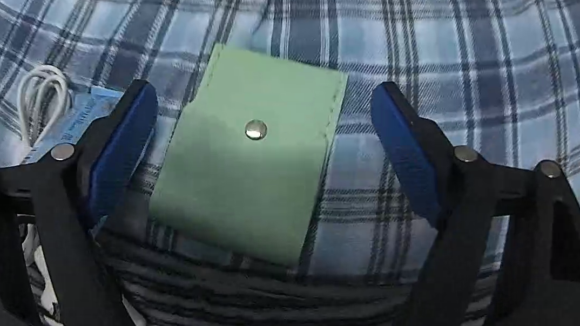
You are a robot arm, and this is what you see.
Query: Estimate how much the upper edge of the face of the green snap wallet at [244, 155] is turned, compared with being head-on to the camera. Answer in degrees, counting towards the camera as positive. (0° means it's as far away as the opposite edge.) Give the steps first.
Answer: Normal (right, down, forward): (-0.02, -0.11, -0.99)
Result: -8
